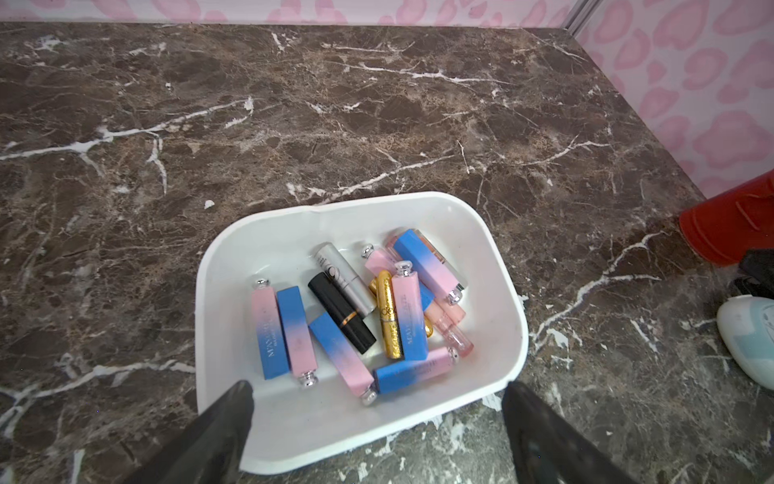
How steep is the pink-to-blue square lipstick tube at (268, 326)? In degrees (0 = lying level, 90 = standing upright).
1 degree.
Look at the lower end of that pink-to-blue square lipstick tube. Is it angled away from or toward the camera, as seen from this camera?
Toward.
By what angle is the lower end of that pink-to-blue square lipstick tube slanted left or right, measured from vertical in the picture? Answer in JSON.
{"direction": "right", "degrees": 11}
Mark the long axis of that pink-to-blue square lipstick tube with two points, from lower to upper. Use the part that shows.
(277, 376) and (258, 280)
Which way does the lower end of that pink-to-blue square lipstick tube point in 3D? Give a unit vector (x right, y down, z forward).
(0.35, 0.88, -0.31)
